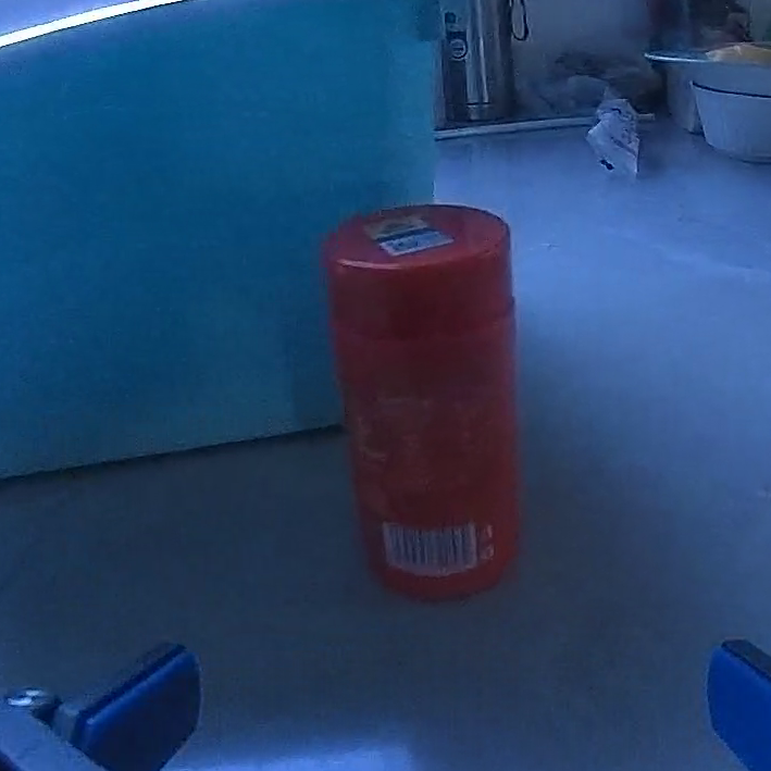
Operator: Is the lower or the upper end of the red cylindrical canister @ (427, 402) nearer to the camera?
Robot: upper
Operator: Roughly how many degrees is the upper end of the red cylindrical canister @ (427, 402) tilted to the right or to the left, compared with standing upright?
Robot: right by 2°
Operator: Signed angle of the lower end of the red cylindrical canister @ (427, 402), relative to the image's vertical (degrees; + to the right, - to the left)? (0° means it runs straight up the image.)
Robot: 4
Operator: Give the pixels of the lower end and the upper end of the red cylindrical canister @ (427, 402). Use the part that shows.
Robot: (441, 600) and (414, 204)
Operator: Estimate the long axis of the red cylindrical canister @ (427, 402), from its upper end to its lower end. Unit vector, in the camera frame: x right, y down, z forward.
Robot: x=0.08, y=0.88, z=0.47
